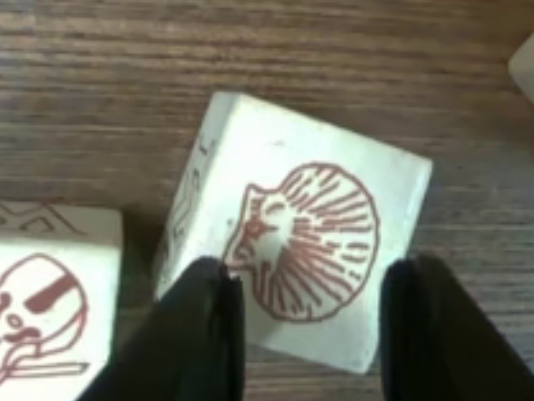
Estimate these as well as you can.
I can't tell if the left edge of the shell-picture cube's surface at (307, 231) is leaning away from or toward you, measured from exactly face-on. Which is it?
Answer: toward
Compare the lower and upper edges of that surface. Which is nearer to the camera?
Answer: upper
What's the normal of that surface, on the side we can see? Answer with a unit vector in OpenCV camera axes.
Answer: (0.11, 0.14, -0.98)
